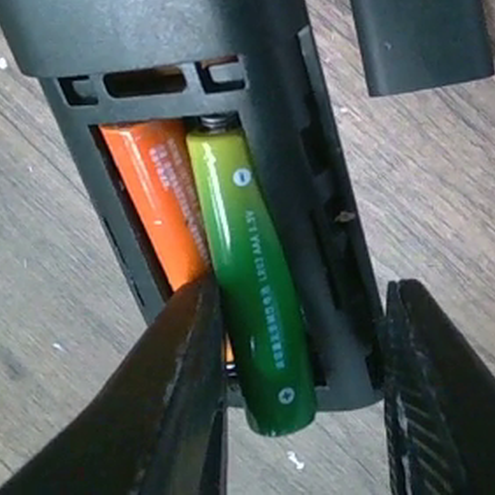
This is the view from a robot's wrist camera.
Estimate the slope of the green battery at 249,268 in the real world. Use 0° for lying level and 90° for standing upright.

9°.

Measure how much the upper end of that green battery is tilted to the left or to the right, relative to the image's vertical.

14° left.

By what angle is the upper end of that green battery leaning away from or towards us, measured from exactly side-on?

33° towards.

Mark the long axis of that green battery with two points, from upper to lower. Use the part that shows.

211,120 and 290,432

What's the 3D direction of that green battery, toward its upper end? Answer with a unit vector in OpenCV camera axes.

(-0.22, -0.84, -0.50)

